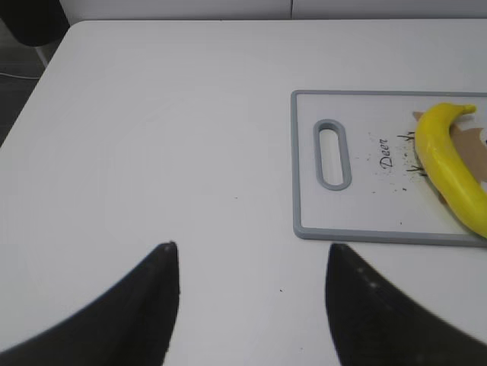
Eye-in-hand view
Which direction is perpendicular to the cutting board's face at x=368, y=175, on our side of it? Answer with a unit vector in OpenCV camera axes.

x=-0.03, y=-0.58, z=-0.81

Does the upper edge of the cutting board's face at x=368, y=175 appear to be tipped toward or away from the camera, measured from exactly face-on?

Away

